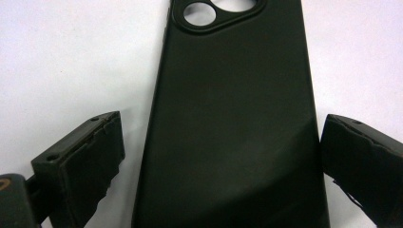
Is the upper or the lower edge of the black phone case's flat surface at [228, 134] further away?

The upper edge

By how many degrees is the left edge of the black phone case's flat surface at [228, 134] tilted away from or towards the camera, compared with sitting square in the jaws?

0 degrees

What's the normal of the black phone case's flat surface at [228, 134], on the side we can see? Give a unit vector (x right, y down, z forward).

(0.01, -0.29, -0.96)

